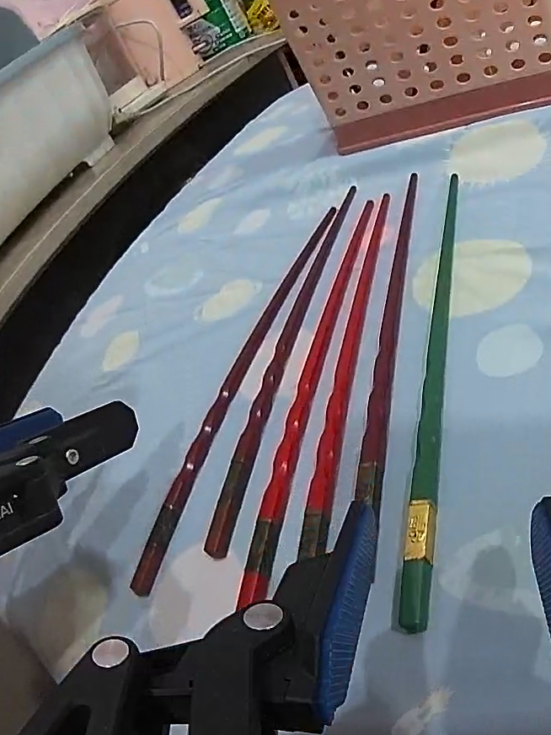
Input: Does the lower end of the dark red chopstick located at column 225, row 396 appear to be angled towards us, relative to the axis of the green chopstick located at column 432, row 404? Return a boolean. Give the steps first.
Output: Ends: lower column 137, row 594; upper column 334, row 207
Axis, upper to lower (right, down, forward): (-0.40, 0.78, -0.48)
Other ends: lower column 412, row 633; upper column 454, row 174
Other axis, upper to lower: (-0.26, 0.75, -0.61)
Result: false
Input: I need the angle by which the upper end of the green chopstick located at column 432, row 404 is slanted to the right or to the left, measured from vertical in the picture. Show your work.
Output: Ends: upper column 454, row 174; lower column 412, row 633
Result: 5° to the right
